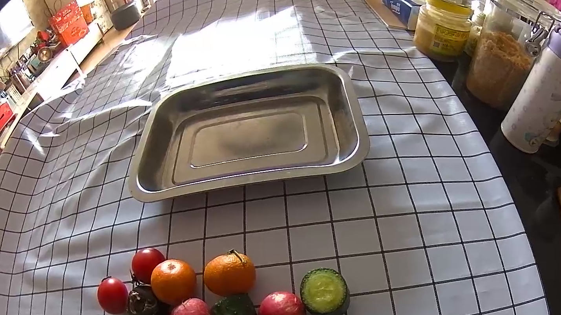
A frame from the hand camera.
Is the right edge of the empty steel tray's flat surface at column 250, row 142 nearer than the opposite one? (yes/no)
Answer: Yes
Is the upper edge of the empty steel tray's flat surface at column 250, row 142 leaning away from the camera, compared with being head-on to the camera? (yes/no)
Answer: Yes
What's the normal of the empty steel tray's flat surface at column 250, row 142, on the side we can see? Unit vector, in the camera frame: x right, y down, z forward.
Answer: (-0.14, -0.63, -0.77)
